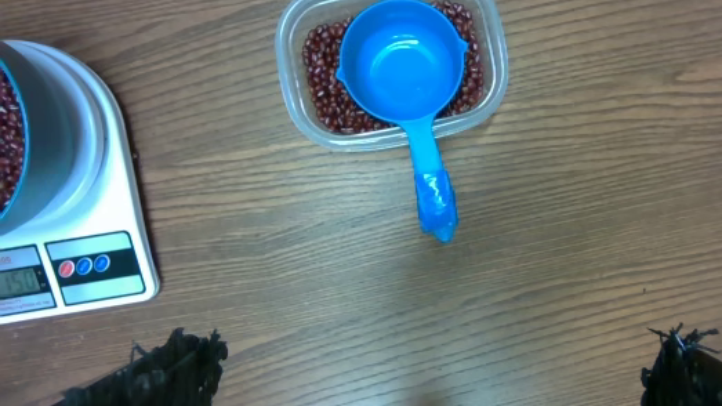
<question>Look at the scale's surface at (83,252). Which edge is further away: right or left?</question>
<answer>left</answer>
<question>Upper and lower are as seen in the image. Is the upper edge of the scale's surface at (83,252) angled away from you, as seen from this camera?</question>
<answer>no</answer>
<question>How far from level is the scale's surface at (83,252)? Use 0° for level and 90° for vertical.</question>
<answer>6°</answer>
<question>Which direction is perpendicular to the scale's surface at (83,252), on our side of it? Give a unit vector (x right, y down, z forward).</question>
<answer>x=-0.10, y=0.16, z=-0.98</answer>
